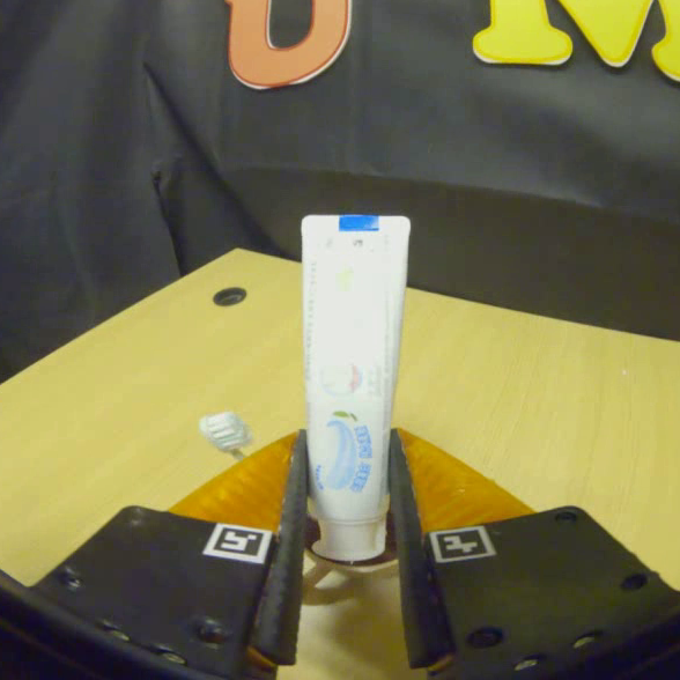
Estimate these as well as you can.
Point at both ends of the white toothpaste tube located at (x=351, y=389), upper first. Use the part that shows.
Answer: (x=356, y=215) and (x=348, y=561)
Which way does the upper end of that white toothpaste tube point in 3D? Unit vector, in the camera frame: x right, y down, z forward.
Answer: x=0.02, y=-0.97, z=-0.24
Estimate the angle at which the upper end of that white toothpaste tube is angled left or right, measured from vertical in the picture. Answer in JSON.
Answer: {"direction": "right", "degrees": 1}
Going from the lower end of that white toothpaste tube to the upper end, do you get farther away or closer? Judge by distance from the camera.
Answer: closer
